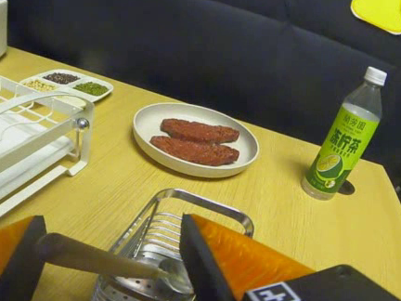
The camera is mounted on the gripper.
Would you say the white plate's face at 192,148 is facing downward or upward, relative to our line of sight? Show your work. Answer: Normal (right, down, forward): [0.28, -0.79, -0.55]
Result: up
